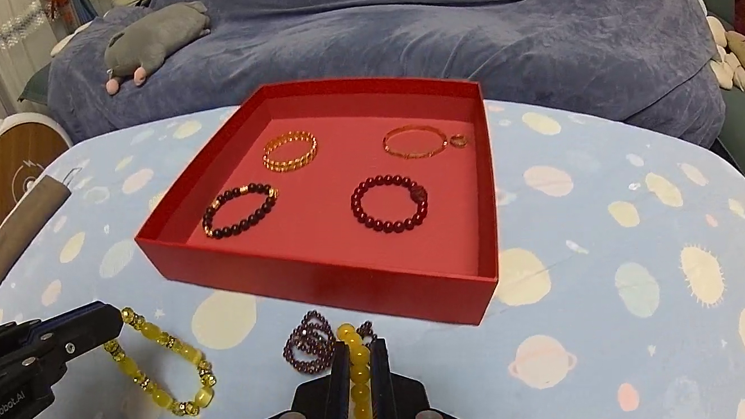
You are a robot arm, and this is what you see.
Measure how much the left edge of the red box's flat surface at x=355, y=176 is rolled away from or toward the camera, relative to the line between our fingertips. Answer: 7° away
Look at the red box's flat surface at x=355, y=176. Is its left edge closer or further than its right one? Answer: further
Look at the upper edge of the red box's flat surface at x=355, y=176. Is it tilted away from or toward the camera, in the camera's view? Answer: away
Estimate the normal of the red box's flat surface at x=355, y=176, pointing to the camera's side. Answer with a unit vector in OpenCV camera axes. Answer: (-0.08, -0.71, -0.70)
